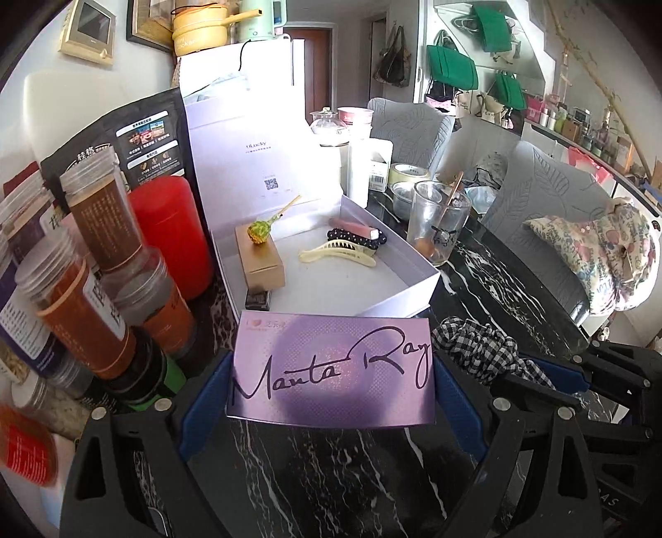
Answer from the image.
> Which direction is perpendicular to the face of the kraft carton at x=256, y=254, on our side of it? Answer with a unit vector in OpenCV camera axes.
[0.04, -0.73, -0.68]
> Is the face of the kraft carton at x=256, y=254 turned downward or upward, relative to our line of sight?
Up.
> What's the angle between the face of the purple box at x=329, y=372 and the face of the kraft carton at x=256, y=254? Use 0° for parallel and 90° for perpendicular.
15 degrees.
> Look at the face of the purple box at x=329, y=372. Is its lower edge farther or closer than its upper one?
Closer.
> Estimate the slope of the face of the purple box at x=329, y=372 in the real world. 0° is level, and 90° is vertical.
16 degrees.
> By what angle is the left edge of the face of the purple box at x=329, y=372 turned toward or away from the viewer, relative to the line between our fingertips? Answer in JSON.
{"direction": "away", "degrees": 1}
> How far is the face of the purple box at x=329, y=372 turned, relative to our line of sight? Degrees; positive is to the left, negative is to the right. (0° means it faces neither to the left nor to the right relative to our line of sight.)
0
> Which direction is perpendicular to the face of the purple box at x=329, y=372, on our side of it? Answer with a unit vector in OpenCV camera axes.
[0.01, -0.53, -0.85]
